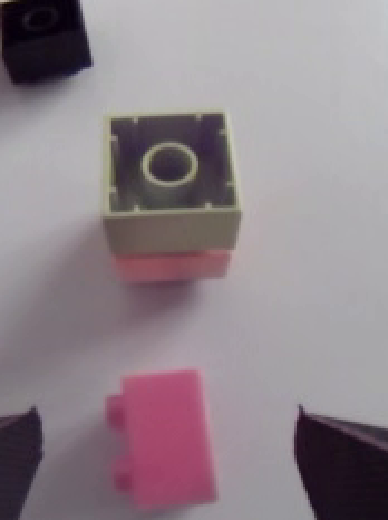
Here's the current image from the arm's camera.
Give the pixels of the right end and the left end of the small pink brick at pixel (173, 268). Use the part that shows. (231, 264) and (115, 272)
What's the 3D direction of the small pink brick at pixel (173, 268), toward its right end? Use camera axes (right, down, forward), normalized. [1.00, -0.07, -0.05]
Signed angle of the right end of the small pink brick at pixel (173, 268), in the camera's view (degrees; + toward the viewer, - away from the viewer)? 5
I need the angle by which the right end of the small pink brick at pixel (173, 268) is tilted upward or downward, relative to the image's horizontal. upward by 4°
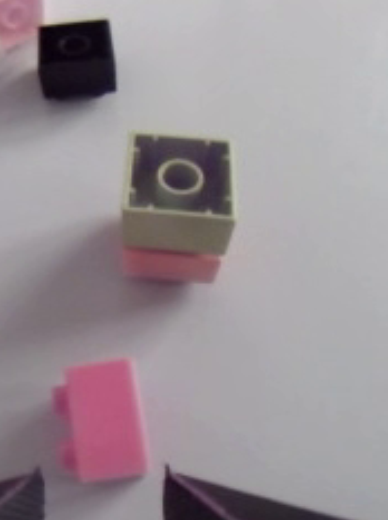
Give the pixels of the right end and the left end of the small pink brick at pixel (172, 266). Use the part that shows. (221, 270) and (122, 263)
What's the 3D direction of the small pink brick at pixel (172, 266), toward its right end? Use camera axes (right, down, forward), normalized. [1.00, 0.08, 0.05]
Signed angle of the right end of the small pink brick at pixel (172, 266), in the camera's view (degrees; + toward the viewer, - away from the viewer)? 0
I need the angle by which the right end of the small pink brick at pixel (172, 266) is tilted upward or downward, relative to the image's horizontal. downward by 4°
